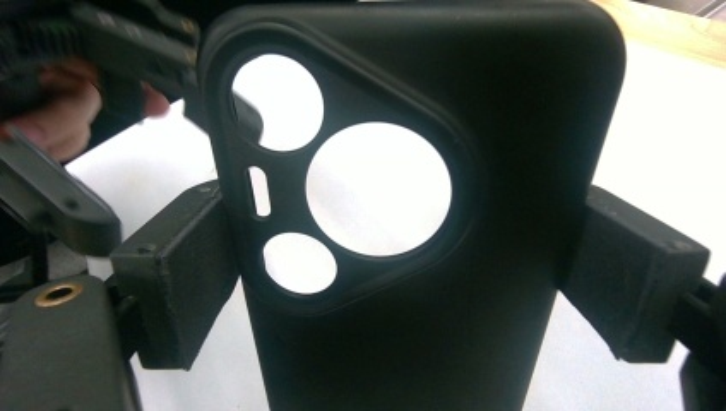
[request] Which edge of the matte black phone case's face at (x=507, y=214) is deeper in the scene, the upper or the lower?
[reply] lower
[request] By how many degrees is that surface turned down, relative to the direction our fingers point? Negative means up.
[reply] 5
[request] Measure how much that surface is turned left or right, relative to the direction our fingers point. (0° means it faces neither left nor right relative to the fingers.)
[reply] left by 3 degrees
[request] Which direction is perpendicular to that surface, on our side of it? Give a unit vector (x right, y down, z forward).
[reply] (-0.04, 0.40, -0.92)
